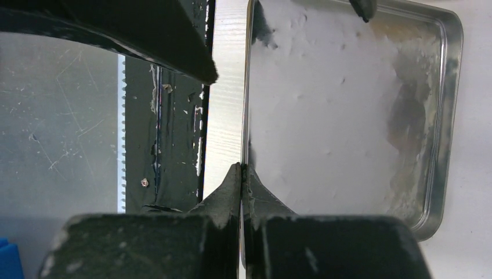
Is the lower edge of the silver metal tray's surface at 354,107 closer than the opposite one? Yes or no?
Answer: No
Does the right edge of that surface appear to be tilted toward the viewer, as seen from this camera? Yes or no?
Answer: No
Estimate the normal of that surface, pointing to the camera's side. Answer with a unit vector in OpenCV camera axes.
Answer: x=0.34, y=0.21, z=-0.92
